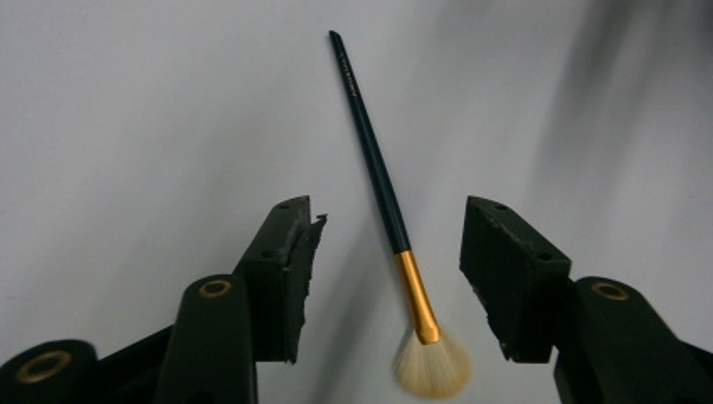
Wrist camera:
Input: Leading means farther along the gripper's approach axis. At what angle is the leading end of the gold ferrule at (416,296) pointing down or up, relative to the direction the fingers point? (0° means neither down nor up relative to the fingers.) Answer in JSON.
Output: {"direction": "up", "degrees": 59}
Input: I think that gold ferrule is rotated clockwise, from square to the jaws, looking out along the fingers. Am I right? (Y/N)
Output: N
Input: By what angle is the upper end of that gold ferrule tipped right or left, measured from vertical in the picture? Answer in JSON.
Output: {"direction": "left", "degrees": 16}
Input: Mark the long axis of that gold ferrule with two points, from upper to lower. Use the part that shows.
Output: (403,252) and (430,343)
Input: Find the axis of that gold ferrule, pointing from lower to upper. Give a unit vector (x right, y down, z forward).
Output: [-0.25, -0.94, 0.22]
